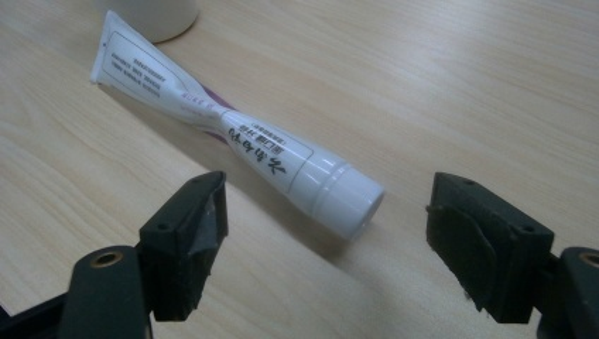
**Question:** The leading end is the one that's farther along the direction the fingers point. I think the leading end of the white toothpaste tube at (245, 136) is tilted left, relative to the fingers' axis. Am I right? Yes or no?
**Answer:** yes

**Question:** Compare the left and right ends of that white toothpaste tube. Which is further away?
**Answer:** left

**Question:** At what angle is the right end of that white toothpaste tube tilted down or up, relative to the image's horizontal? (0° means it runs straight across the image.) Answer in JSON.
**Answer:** {"direction": "down", "degrees": 32}

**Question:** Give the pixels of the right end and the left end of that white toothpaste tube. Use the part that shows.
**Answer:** (372, 216) and (91, 39)

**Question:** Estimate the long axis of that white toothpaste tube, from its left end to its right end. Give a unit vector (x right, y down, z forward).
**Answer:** (0.80, 0.50, -0.34)

